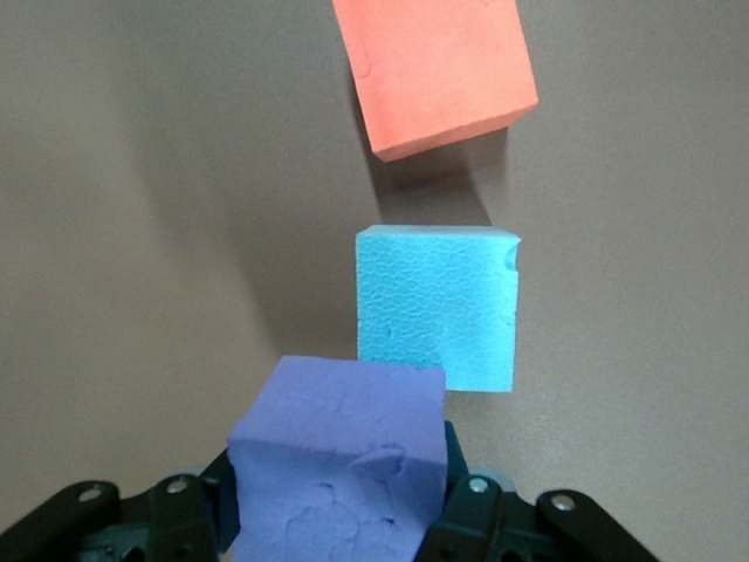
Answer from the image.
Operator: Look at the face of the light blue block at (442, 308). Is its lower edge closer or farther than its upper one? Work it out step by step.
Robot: Normal (right, down, forward): (-0.11, 0.17, -0.98)
Result: farther
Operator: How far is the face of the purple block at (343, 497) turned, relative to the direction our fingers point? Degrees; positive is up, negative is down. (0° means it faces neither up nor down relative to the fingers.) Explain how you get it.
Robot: Normal (right, down, forward): (-0.12, 0.19, -0.97)
Fingers: (0.01, -0.08, 1.00)
Result: -7
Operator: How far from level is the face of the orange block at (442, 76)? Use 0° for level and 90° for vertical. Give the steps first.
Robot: Normal (right, down, forward): (-0.10, 0.19, -0.98)
Up: (-0.10, 0.18, -0.98)
Result: 1 degree
